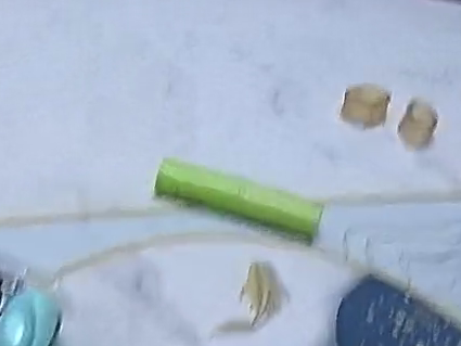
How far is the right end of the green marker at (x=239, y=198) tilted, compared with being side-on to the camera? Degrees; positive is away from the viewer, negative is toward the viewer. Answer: -3
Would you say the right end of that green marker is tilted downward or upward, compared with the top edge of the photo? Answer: Down
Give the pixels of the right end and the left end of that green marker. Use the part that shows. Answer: (x=320, y=222) and (x=158, y=174)
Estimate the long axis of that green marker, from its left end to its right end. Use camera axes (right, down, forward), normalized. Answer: x=0.96, y=0.28, z=-0.08
